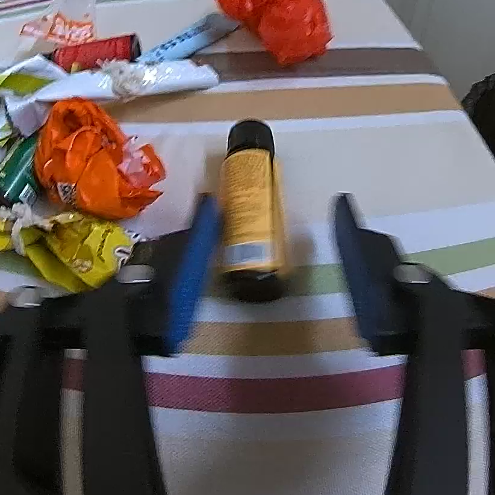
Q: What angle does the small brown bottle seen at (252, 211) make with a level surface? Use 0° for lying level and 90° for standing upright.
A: 1 degree
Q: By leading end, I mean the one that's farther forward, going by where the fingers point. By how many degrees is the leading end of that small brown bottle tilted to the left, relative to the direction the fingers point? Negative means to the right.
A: 4
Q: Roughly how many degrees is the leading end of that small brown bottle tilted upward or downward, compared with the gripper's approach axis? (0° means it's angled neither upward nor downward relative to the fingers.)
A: 27 degrees upward
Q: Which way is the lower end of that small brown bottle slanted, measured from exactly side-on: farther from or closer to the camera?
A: closer to the camera
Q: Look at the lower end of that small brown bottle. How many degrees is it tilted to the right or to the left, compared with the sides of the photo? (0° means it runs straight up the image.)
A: 2 degrees to the right
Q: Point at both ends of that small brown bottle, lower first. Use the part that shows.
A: (256, 301) and (249, 120)
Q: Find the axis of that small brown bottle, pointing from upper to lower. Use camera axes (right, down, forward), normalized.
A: (0.02, 0.89, -0.46)
